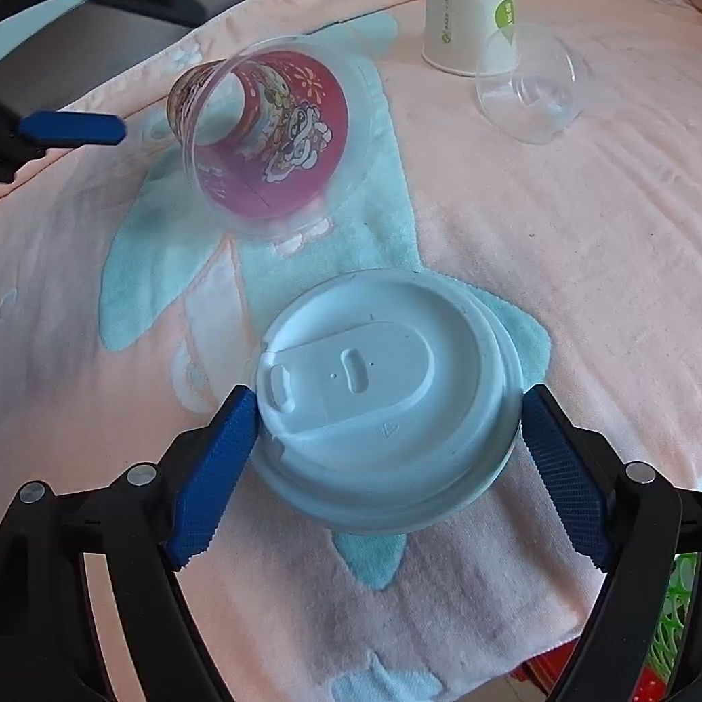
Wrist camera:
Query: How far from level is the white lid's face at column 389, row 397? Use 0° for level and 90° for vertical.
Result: 4°
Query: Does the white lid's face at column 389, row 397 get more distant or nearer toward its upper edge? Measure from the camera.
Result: more distant
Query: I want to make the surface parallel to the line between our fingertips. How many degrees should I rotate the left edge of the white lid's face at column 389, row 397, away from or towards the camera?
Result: turn it 7° towards the camera
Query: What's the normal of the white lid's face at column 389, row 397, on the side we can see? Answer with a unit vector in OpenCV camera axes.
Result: x=-0.19, y=-0.45, z=-0.87
